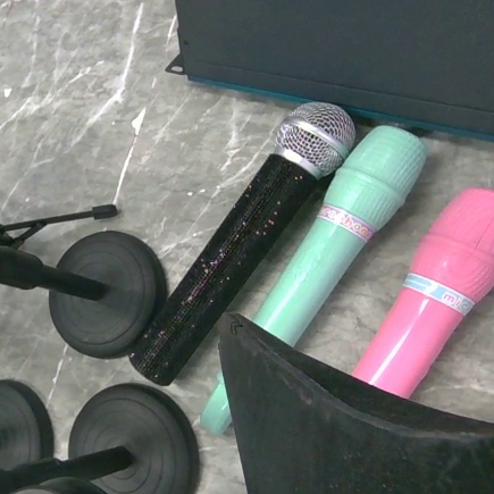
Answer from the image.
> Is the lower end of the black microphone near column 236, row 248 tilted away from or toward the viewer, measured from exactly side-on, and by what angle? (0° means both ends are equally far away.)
2 degrees away
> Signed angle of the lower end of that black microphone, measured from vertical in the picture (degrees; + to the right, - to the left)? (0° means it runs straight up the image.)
-36
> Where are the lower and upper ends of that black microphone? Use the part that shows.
column 143, row 376 and column 339, row 107
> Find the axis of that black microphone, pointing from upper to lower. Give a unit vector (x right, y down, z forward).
[-0.58, 0.82, 0.02]
